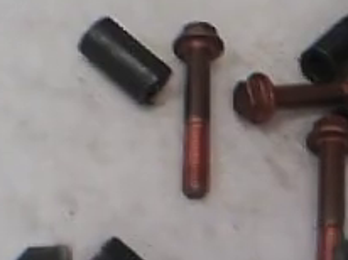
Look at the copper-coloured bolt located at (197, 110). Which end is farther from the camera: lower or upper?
Upper
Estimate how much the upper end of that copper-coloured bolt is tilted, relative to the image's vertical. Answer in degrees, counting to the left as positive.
-1
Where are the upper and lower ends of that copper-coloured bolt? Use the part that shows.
(198, 22) and (196, 198)
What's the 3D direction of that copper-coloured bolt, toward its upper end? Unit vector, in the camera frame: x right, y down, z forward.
[0.03, -0.83, 0.56]
